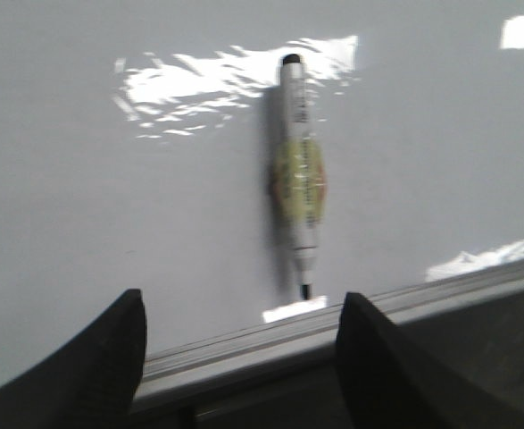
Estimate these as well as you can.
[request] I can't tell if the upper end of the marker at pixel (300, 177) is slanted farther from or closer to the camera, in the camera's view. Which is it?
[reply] farther
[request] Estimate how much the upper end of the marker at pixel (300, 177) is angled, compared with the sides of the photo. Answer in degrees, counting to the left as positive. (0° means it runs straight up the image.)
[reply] 5
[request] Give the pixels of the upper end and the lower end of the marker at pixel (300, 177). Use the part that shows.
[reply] (290, 54) and (310, 298)
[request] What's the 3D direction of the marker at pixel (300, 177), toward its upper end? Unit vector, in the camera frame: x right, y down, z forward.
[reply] (-0.06, -0.98, 0.20)
